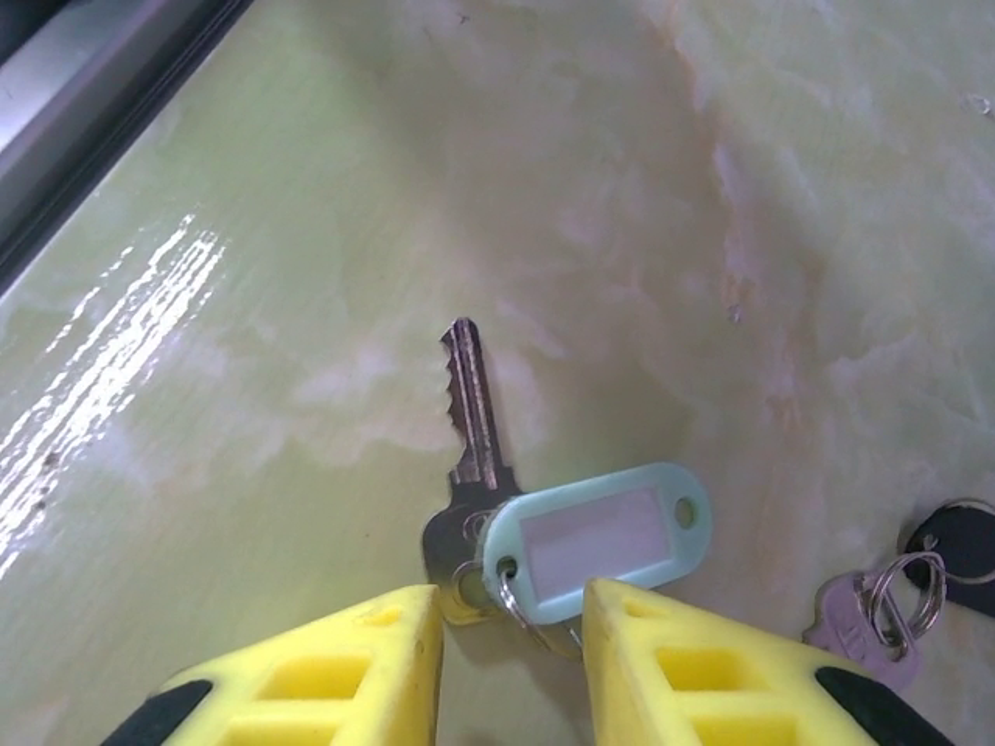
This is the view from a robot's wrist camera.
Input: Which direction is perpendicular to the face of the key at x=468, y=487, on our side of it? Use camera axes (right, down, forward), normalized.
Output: [0.34, -0.23, -0.91]
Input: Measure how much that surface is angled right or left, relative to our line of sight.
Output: 17 degrees right
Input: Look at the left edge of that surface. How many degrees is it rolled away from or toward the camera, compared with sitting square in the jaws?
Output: 21 degrees toward
